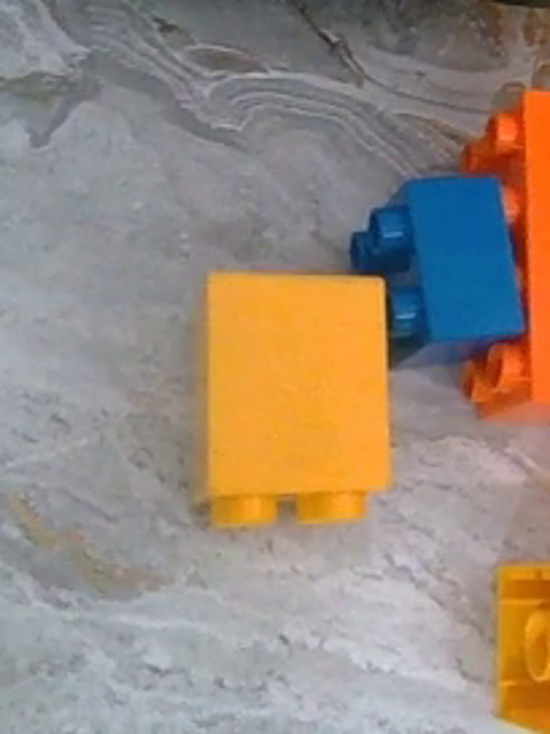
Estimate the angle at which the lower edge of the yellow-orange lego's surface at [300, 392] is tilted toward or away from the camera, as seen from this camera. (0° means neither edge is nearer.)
8 degrees toward the camera
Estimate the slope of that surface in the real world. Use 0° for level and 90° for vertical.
2 degrees
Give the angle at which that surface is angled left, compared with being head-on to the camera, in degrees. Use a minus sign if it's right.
-9
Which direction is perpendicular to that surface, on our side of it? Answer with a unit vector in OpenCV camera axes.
x=0.13, y=-0.16, z=-0.98
